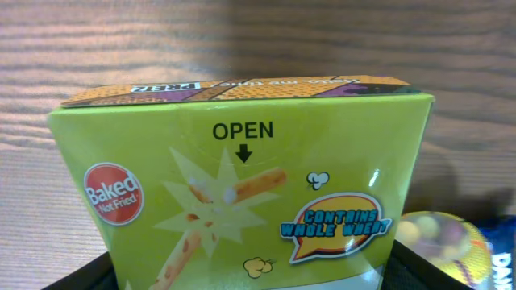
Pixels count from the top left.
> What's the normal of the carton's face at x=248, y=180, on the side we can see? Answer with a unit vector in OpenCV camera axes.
x=0.05, y=0.35, z=-0.94
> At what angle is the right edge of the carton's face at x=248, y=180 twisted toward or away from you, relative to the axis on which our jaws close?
away from me by 3 degrees
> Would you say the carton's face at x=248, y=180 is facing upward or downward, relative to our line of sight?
downward
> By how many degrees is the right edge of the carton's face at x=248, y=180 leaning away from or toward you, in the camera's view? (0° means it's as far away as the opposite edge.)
away from me by 1 degree
